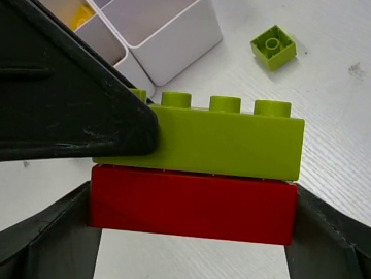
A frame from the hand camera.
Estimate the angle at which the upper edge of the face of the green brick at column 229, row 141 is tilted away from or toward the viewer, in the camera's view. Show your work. Normal (right, down, forward): (-0.02, 0.08, -1.00)
Result: toward by 5 degrees
